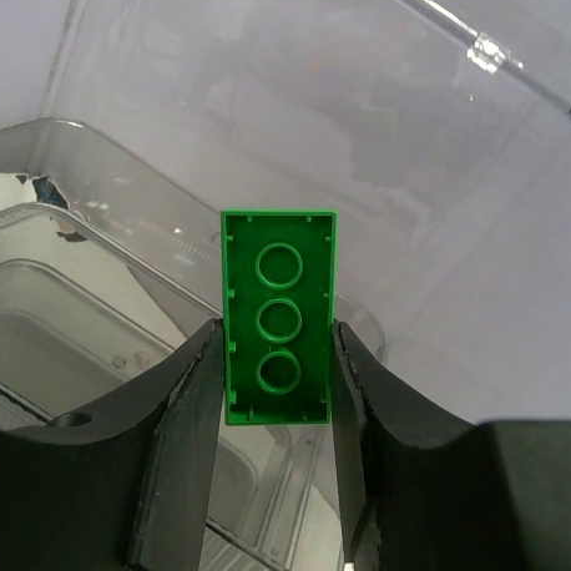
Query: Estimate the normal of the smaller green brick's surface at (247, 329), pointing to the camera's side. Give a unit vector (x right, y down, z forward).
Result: (0.07, 0.16, -0.98)
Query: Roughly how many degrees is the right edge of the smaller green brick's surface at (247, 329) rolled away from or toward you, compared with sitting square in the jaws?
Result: Away from me by 6°.
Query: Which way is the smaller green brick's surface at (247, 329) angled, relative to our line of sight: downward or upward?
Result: Downward.
